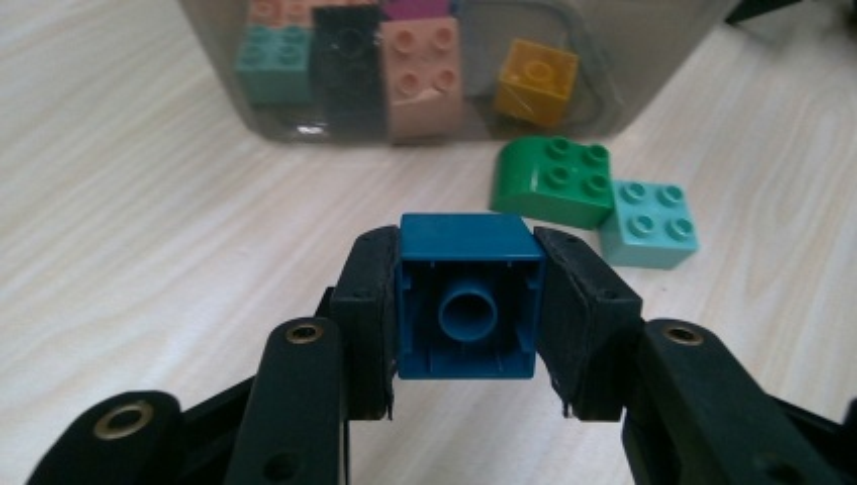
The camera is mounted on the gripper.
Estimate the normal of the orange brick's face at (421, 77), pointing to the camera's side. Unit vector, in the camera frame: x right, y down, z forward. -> (0.07, 0.90, -0.42)
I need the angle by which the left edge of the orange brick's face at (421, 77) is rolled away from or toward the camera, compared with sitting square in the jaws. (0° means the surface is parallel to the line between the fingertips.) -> 4° toward the camera.
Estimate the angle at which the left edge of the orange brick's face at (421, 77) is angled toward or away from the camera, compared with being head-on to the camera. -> 5° toward the camera.
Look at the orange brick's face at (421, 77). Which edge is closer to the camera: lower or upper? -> The upper edge.
